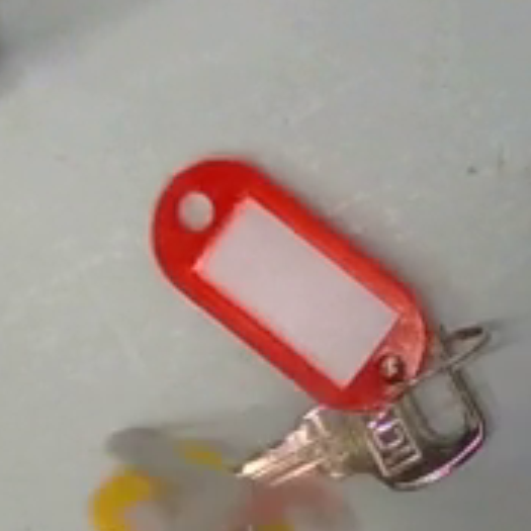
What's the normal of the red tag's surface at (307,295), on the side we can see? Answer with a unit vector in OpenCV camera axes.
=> [-0.28, -0.01, -0.96]
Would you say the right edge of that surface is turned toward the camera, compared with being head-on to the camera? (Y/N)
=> Y
